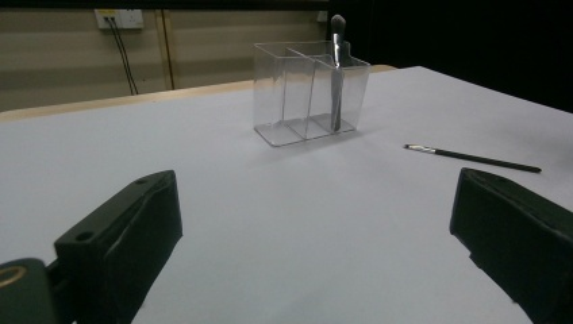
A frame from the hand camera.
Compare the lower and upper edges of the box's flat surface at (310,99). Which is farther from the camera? lower
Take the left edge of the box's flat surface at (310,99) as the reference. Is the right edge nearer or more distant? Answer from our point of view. more distant
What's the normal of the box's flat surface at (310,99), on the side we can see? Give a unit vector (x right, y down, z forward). [0.48, 0.52, -0.71]
